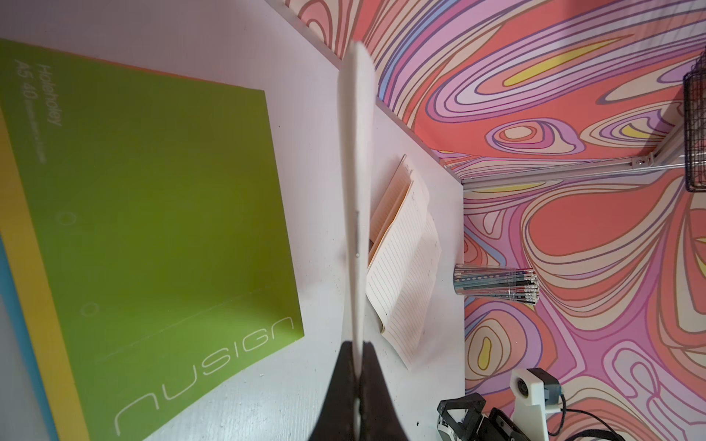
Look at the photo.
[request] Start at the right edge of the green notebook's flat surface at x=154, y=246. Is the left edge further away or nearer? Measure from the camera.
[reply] nearer
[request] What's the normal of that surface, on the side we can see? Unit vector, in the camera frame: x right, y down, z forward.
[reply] [0.77, -0.03, -0.64]
